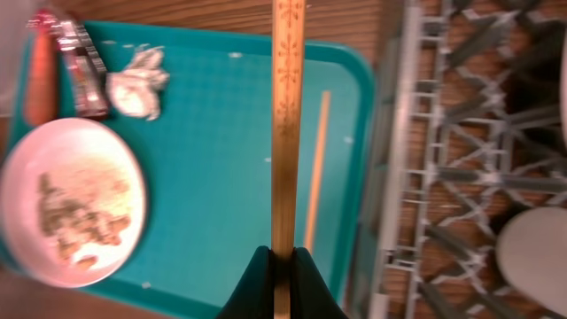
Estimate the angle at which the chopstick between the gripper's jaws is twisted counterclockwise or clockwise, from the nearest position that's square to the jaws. 0°
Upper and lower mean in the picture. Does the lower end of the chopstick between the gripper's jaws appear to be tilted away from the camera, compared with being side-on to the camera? yes
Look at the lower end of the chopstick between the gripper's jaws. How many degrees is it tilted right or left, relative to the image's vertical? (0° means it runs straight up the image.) left by 1°
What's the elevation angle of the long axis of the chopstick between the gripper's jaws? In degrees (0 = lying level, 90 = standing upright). 22°
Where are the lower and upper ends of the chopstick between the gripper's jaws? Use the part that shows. <282, 318> and <287, 0>
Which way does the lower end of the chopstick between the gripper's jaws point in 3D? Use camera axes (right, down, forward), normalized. x=-0.02, y=0.93, z=0.36
